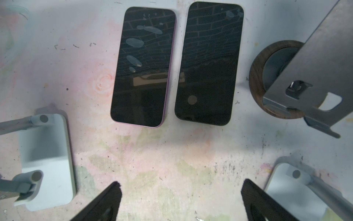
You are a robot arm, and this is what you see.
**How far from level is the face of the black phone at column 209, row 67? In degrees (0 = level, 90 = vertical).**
2°

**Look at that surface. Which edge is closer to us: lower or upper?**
the lower edge

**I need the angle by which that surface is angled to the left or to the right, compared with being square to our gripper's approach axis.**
to the left by 6°

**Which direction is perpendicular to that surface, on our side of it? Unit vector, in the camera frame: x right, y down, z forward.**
x=-0.11, y=-0.08, z=-0.99

